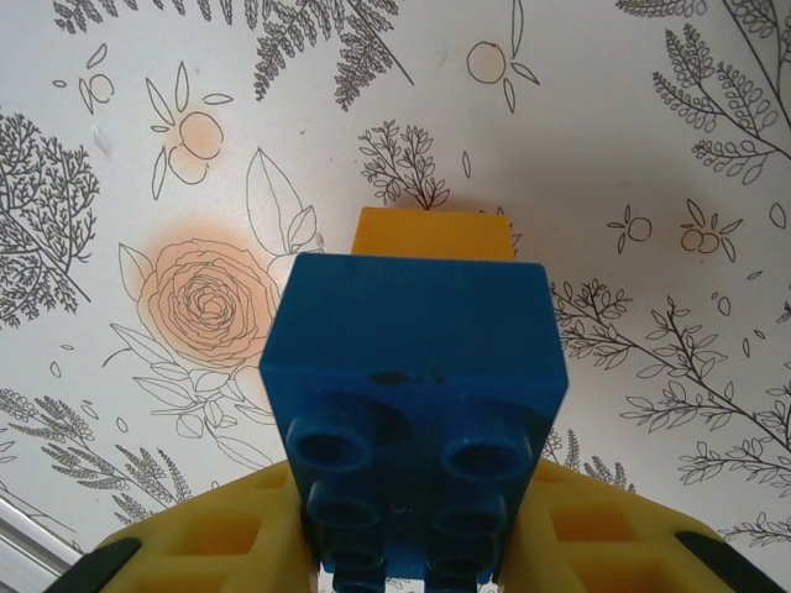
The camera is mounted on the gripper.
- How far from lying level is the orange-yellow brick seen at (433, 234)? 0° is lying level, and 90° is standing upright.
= 2°
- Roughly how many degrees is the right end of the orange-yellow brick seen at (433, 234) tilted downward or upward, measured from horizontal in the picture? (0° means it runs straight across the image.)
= downward by 3°
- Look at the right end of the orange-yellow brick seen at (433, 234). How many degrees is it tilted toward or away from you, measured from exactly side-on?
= toward me by 2°
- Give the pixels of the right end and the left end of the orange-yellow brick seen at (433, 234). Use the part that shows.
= (515, 238) and (352, 229)
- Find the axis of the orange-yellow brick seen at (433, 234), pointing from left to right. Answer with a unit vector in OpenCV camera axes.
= x=0.99, y=0.07, z=-0.10
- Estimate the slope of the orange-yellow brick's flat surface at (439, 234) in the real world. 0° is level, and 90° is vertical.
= 72°
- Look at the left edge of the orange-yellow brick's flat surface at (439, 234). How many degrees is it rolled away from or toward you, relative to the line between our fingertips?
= 0°
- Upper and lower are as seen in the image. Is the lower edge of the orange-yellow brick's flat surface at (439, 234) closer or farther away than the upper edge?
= closer
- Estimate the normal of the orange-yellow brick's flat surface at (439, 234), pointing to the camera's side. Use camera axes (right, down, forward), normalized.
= x=-0.01, y=-0.76, z=-0.65
